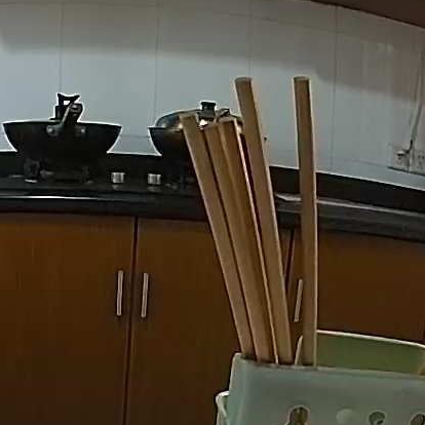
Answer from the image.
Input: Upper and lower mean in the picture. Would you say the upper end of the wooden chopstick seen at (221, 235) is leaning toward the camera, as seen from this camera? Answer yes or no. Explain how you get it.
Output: Ends: upper (188, 112); lower (249, 359)
Axis, lower to upper (right, down, forward): [-0.21, -0.87, -0.45]
Result: Yes.
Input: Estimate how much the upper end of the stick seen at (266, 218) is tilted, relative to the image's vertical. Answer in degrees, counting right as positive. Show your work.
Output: Ends: upper (241, 77); lower (283, 362)
Result: -8
